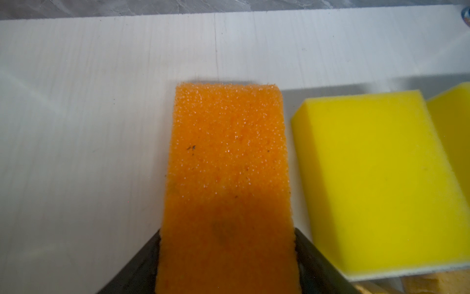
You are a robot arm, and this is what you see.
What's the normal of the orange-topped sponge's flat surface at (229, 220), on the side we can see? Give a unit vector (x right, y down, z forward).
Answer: x=0.06, y=-0.27, z=-0.96
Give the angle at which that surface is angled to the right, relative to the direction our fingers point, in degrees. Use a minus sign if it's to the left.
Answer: 1
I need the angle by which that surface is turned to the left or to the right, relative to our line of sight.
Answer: 2° right.
